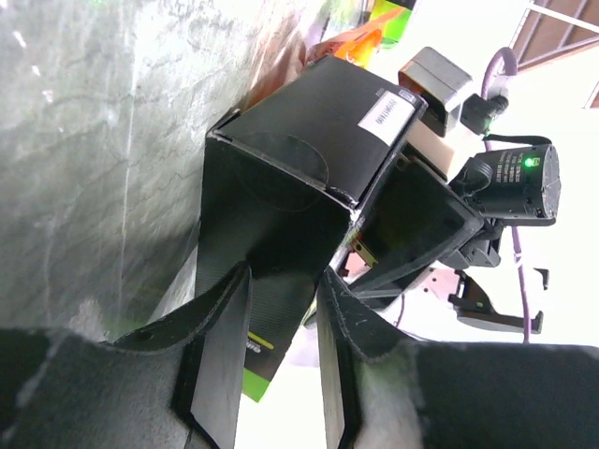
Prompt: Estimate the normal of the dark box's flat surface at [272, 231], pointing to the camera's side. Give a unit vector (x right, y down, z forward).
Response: (-0.38, 0.54, -0.75)

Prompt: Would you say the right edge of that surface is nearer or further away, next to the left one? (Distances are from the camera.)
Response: Nearer.

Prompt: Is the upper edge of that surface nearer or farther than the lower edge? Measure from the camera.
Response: Nearer.

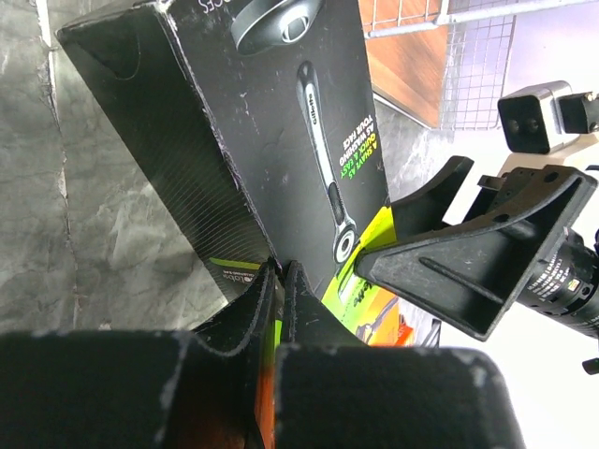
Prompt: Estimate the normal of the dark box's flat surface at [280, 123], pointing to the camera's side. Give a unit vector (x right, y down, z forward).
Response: (0.78, 0.23, -0.58)

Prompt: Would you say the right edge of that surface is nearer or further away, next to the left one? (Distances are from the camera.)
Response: Further away.

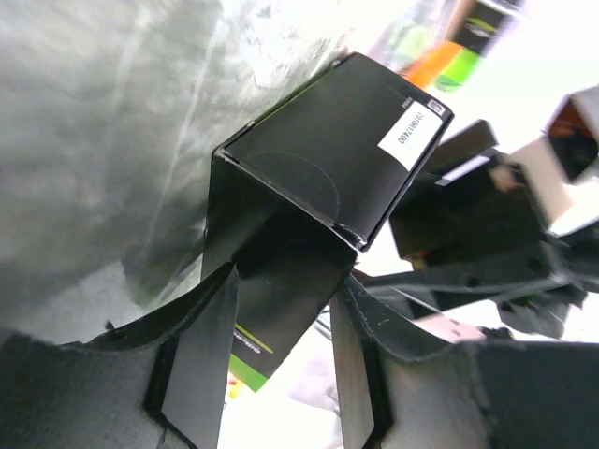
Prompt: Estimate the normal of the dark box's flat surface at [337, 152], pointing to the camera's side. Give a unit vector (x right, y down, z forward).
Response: (0.29, -0.54, -0.79)

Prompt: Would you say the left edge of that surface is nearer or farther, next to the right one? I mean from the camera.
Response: Nearer.

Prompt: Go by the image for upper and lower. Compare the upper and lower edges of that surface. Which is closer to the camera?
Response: Lower.

